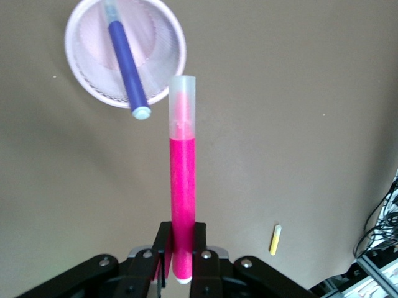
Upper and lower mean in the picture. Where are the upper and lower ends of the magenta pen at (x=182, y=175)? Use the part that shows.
(x=182, y=75) and (x=182, y=283)
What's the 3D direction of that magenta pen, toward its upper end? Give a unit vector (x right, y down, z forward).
[0.01, -0.98, -0.21]
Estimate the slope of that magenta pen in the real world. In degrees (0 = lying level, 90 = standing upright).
21°
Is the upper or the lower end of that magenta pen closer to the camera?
The upper end
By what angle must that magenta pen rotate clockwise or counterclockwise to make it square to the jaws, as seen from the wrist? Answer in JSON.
{"turn": "CCW", "degrees": 1}
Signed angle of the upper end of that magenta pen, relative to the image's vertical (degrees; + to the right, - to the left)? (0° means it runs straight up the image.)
0
